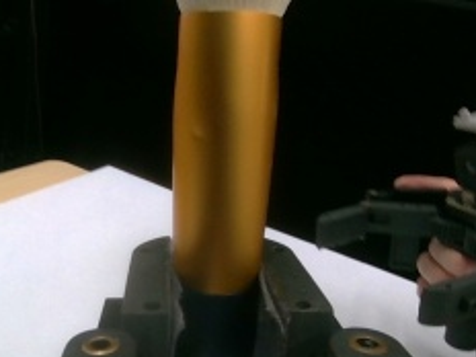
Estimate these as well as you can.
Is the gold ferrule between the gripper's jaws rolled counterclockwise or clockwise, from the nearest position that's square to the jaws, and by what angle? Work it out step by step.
Ends: lower 217,294; upper 229,11
Axis, upper to lower (right, down, forward): [-0.04, 0.97, 0.22]
Fingers: [-0.15, -0.16, 0.98]
Result: 0 degrees.
